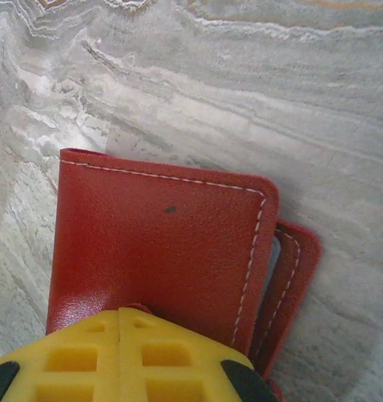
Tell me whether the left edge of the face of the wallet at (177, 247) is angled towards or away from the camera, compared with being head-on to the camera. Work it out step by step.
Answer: Normal (right, down, forward): [-0.30, 0.15, -0.94]
Result: Away.
